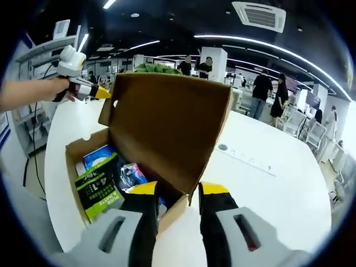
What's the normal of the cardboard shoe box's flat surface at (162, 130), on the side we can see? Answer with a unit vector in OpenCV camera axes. (-0.56, 0.04, -0.83)
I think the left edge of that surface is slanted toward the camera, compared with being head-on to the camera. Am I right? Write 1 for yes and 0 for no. 0
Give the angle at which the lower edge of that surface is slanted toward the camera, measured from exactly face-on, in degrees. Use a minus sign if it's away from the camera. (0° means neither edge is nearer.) -1
